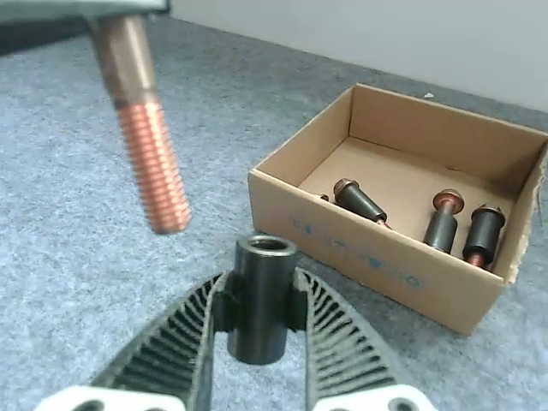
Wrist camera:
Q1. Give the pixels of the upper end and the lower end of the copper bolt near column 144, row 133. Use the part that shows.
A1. column 112, row 17 and column 173, row 233

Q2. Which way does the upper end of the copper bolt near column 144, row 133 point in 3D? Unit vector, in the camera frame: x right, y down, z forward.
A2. x=-0.19, y=-0.95, z=-0.27

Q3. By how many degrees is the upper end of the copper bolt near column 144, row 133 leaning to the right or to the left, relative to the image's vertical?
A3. 16 degrees to the left

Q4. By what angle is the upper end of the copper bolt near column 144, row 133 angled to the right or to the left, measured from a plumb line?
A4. 2 degrees to the right

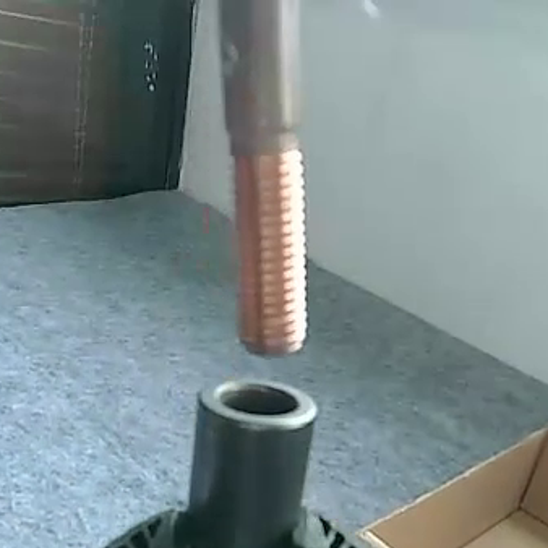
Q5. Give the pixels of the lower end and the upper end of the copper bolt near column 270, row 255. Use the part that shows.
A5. column 270, row 354 and column 270, row 150

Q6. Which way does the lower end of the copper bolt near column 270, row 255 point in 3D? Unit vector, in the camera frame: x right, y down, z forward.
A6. x=0.00, y=0.99, z=0.14

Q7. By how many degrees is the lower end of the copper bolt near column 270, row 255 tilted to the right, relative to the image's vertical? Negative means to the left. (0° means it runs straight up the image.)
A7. 0

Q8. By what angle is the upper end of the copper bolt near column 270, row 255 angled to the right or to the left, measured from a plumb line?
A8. 9 degrees to the left

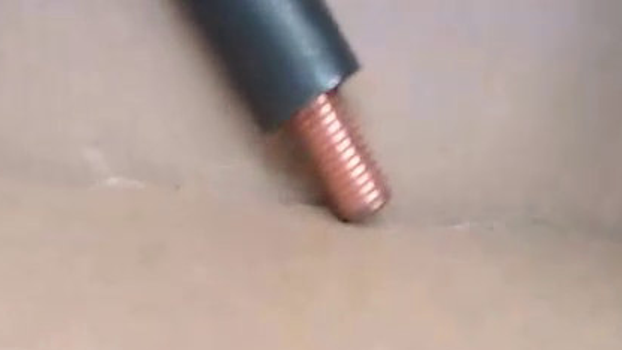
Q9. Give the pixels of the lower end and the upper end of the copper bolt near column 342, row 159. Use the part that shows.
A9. column 371, row 215 and column 312, row 100

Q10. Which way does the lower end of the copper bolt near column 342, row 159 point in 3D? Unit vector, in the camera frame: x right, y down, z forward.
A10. x=0.48, y=0.84, z=0.24

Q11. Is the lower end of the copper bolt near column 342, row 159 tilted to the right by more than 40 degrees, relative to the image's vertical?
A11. nope

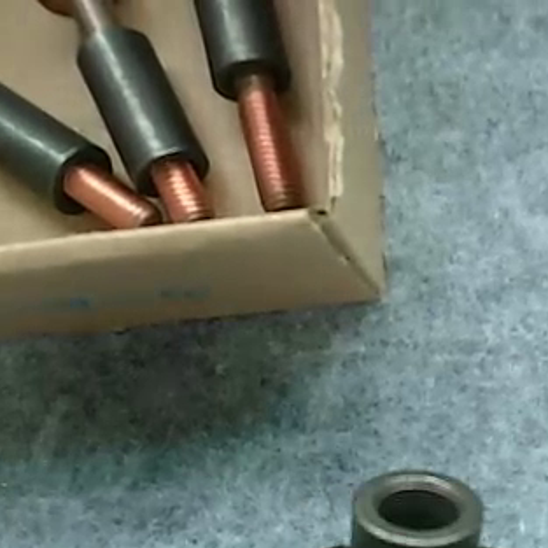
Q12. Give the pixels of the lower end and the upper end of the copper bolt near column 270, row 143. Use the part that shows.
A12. column 287, row 209 and column 251, row 73

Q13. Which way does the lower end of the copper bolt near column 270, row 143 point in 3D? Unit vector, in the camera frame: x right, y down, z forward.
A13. x=0.22, y=0.93, z=-0.29

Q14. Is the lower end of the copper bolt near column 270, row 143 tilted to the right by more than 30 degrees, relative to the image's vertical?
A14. nope

